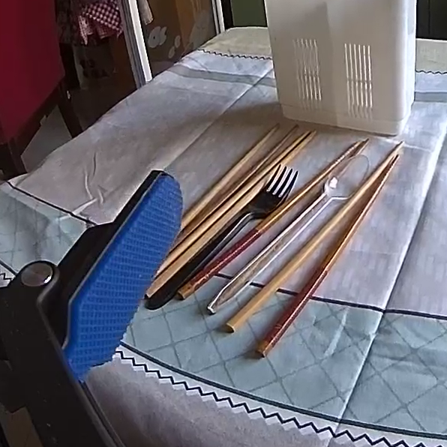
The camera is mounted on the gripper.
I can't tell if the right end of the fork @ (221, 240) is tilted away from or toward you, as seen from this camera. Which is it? Away from me.
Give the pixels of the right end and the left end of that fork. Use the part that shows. (296, 171) and (147, 307)
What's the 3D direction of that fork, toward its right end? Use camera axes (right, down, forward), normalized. x=0.68, y=-0.61, z=0.41
